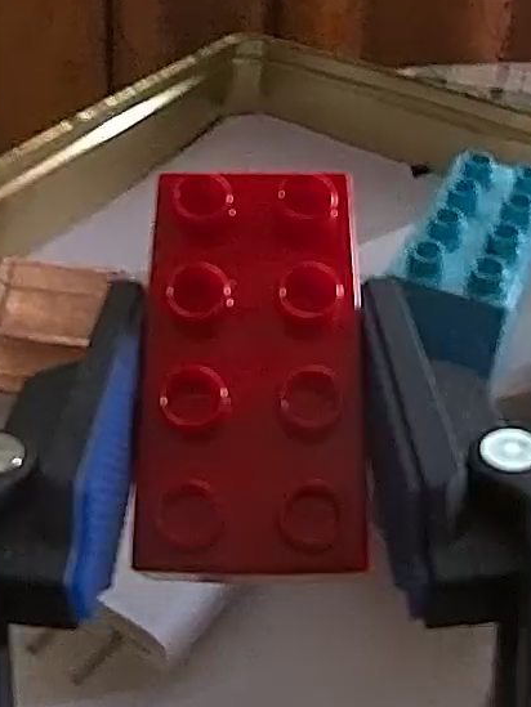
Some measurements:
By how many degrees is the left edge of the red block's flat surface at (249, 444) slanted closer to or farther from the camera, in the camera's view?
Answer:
0°.
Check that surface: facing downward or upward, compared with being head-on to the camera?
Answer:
Up.
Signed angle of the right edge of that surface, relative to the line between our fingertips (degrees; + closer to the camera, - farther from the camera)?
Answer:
1
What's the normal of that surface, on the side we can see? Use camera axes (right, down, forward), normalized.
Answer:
[0.02, -0.29, -0.96]
